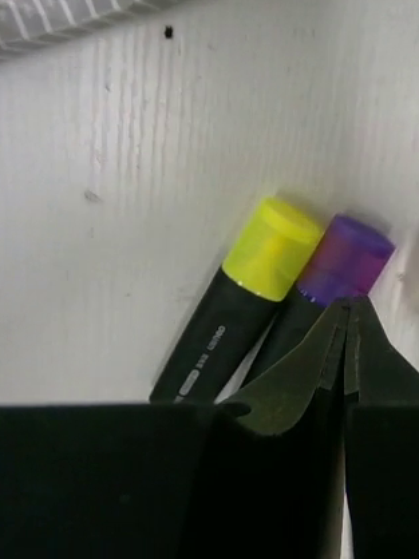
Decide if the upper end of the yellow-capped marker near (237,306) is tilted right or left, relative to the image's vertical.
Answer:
Right
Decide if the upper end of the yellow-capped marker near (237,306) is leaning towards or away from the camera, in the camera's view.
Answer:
Towards the camera
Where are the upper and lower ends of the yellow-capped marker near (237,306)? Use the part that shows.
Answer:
(296,207) and (174,413)
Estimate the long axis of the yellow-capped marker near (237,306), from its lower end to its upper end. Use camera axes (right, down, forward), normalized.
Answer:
(0.41, -0.77, -0.48)
